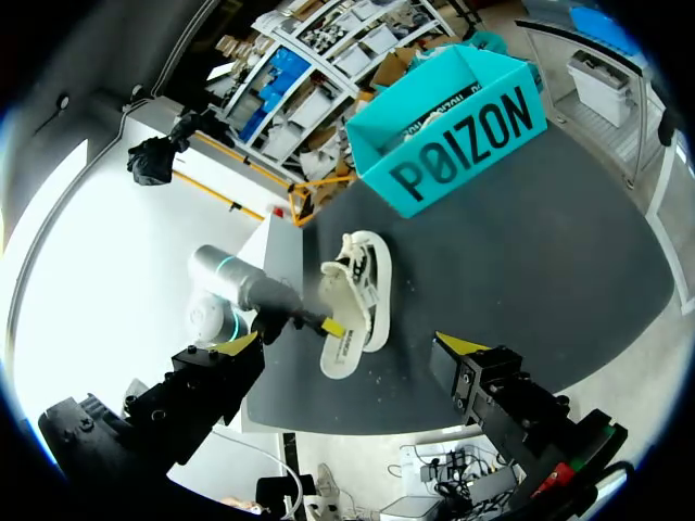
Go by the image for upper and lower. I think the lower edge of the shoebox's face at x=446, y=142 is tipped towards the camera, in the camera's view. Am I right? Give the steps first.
Normal (right, down, forward): [0.06, 0.81, -0.58]
Result: no

